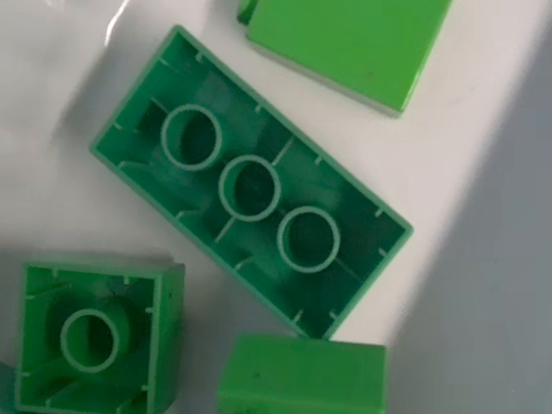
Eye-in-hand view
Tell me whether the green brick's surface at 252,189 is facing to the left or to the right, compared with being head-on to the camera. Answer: to the left
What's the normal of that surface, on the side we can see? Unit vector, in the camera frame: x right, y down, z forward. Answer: [-0.11, 0.02, -0.99]
